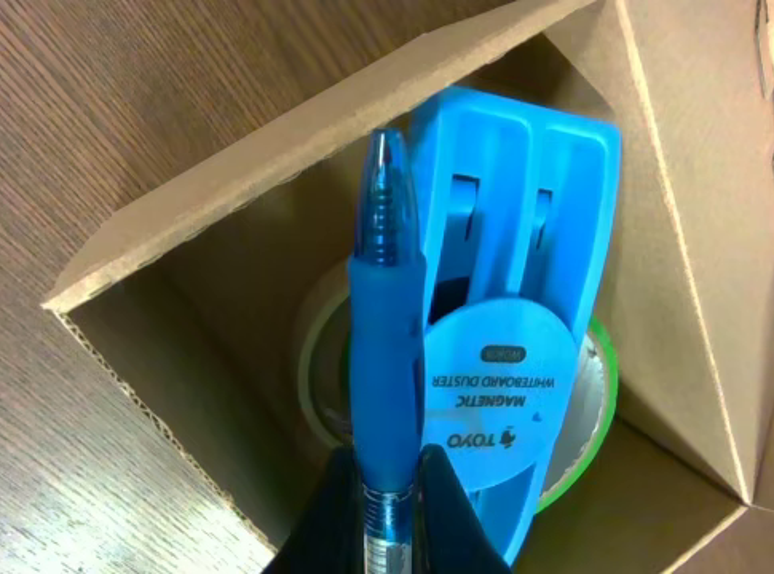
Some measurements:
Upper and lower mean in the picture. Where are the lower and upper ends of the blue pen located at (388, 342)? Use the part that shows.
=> (389, 573) and (387, 129)
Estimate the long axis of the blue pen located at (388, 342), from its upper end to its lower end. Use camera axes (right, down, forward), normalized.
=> (0.01, 0.95, 0.32)
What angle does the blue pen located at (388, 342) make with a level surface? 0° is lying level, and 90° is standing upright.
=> 1°
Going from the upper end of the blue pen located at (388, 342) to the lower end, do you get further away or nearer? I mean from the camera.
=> further away
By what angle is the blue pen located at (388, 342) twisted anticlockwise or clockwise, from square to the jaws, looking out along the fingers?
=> anticlockwise by 1°
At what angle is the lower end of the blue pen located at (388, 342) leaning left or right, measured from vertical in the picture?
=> 0°
